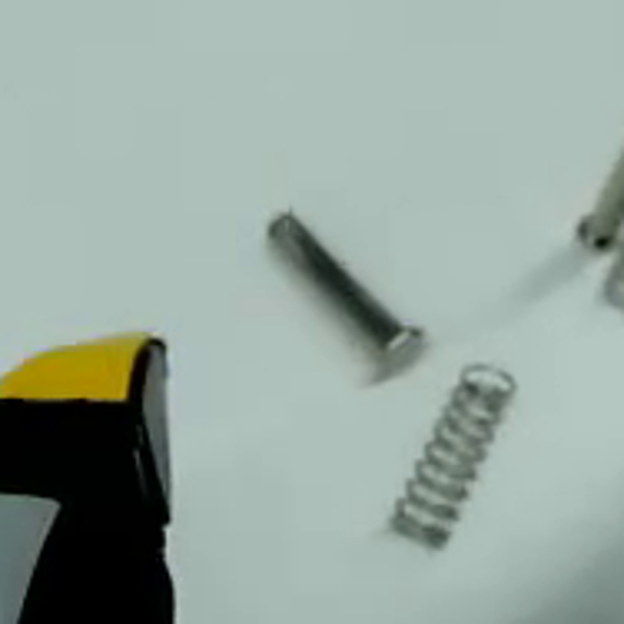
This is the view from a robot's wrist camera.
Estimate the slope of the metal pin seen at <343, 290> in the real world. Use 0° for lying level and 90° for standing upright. 3 degrees.
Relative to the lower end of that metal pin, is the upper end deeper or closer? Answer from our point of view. Deeper.
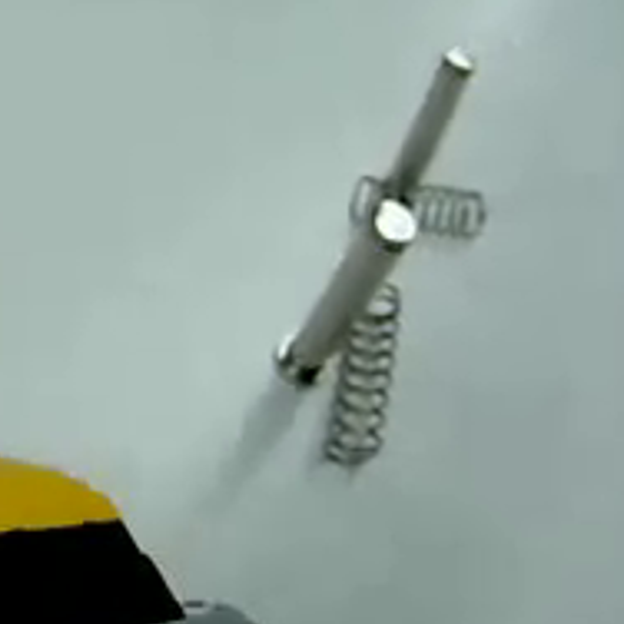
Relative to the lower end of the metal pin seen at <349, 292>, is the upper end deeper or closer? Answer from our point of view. Closer.
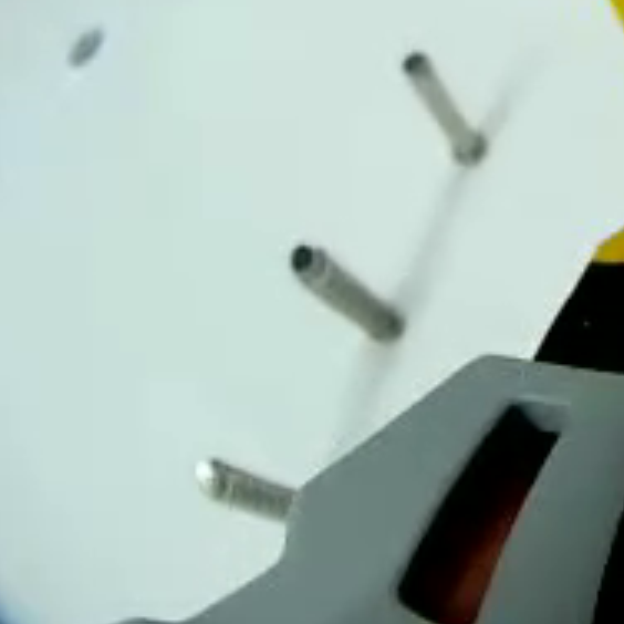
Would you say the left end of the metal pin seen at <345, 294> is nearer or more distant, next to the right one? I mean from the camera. Nearer.
